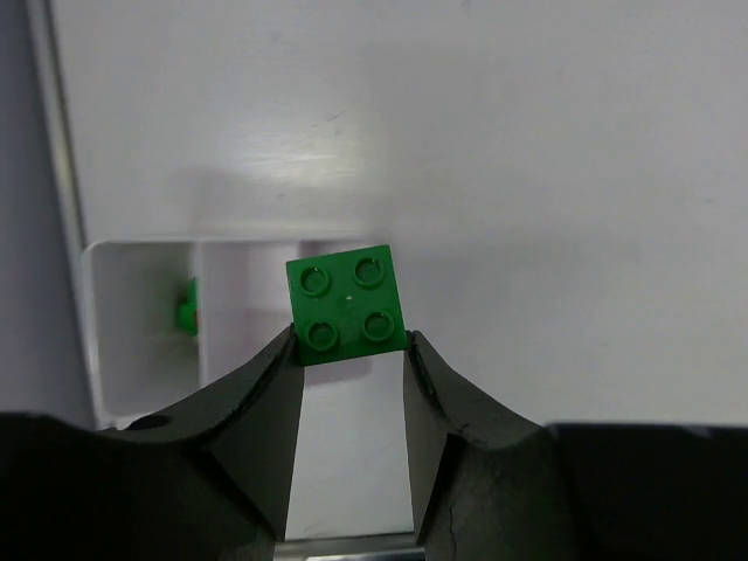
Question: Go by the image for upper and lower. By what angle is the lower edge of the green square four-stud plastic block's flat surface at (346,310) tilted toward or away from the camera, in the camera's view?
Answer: 3 degrees toward

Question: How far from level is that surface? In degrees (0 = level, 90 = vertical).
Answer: 16 degrees

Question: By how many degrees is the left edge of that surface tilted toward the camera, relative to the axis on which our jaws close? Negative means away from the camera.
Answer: 1

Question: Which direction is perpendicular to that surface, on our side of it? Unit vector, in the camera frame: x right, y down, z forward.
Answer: x=0.01, y=-0.12, z=-0.99

